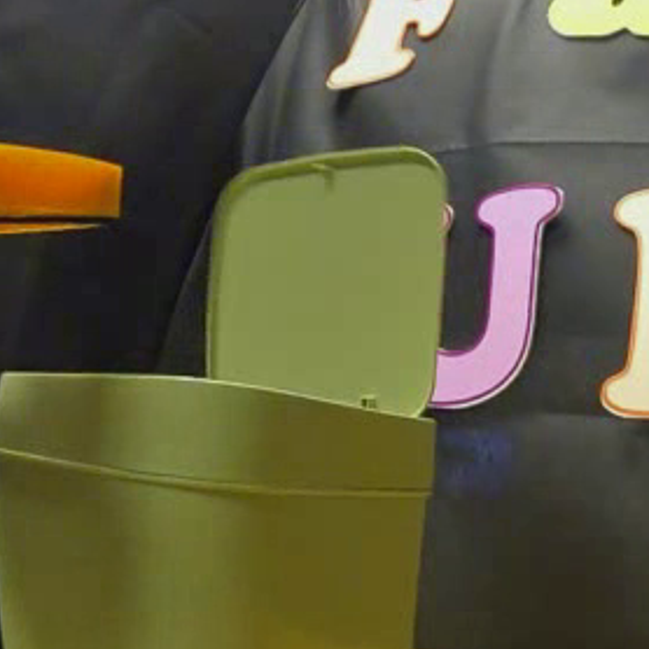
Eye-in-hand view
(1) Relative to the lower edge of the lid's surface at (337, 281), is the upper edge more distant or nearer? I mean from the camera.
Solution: more distant
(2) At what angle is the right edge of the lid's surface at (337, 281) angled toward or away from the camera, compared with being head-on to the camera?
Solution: toward the camera by 35°
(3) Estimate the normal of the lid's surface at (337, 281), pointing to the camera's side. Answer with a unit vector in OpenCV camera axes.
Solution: (-0.58, -0.14, -0.80)
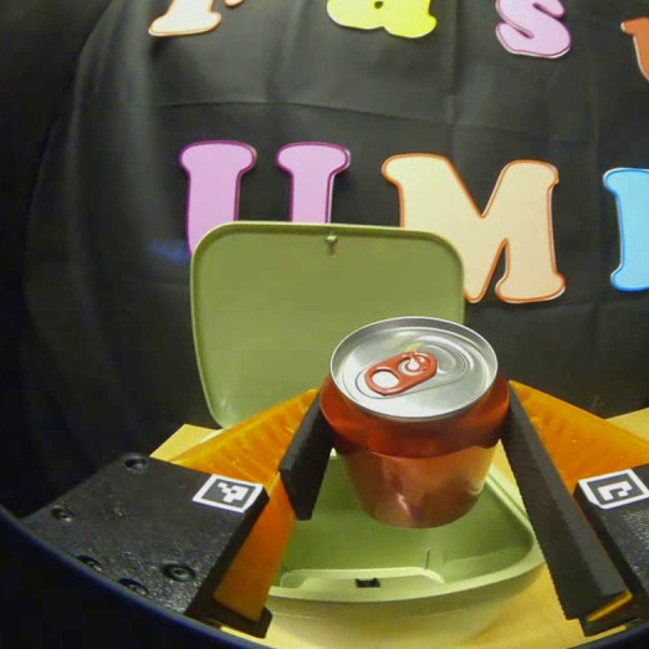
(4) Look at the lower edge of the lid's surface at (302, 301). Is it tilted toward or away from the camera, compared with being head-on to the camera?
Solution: away from the camera
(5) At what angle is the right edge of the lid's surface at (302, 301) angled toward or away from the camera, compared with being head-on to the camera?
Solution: away from the camera by 4°
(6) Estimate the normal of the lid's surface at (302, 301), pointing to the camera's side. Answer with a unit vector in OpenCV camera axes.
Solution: (0.12, 0.26, -0.96)
